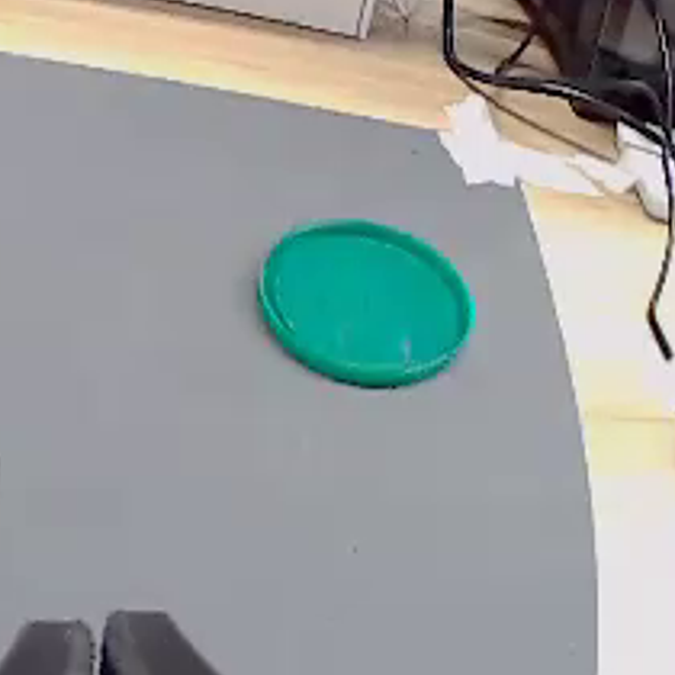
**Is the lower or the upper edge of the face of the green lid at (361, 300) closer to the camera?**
the lower edge

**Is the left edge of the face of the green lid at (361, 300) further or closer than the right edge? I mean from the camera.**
closer

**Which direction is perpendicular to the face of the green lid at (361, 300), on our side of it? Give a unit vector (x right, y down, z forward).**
x=0.25, y=-0.69, z=-0.68

